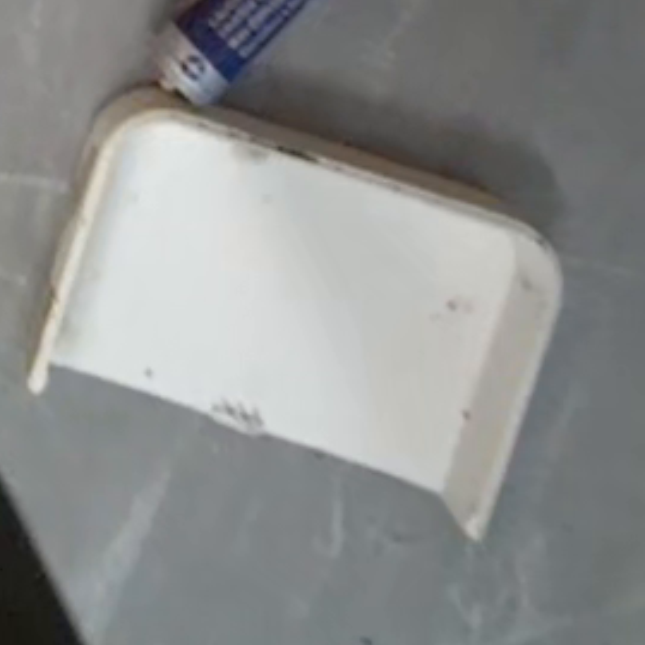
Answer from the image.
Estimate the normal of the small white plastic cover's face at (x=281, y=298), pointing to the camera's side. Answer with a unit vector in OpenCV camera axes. (0.26, 0.44, -0.86)
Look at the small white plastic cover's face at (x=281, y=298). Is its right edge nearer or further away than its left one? further away
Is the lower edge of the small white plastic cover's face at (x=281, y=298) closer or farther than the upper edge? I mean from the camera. farther
